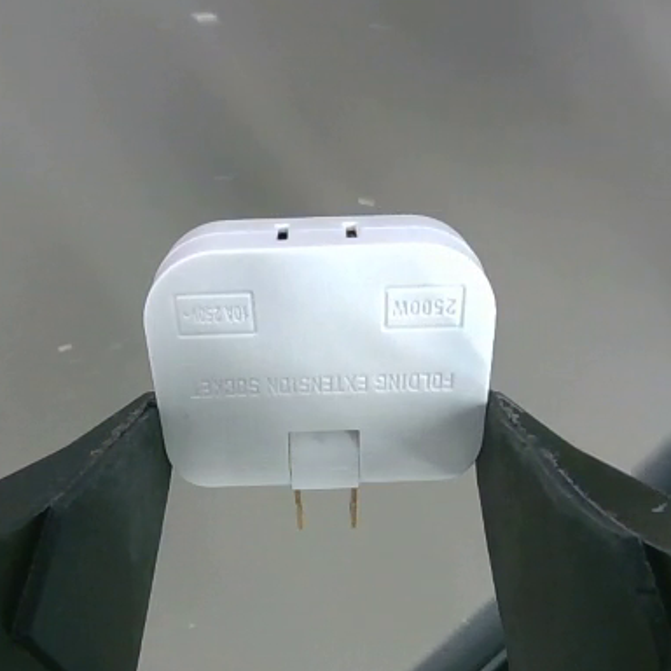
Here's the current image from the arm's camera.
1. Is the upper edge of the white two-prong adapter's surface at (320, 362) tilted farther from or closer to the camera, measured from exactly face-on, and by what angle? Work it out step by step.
Normal (right, down, forward): x=0.02, y=0.43, z=-0.90
Result: 28° closer
